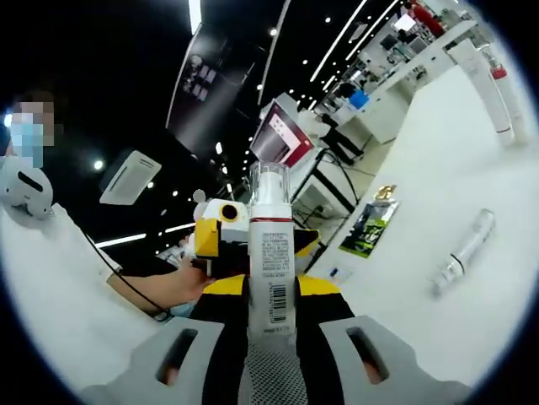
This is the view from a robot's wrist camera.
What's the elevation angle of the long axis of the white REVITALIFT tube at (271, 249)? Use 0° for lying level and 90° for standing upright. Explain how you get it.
Ends: upper (269, 162); lower (272, 336)
Axis, lower to upper (right, down, forward): [-0.02, -0.97, 0.24]
Up: [-0.72, -0.69, -0.09]
Result: 41°
